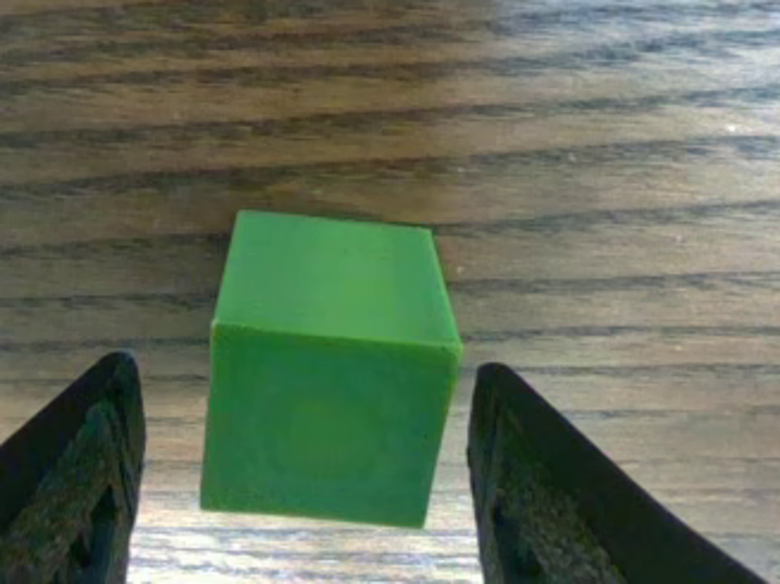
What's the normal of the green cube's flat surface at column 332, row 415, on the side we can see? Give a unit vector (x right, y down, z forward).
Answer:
(0.08, 0.44, -0.90)
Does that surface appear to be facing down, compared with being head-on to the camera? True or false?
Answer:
true
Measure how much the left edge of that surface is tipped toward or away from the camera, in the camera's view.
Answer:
1° toward
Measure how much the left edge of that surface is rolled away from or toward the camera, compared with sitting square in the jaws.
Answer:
3° toward
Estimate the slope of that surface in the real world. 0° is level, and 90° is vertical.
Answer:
6°
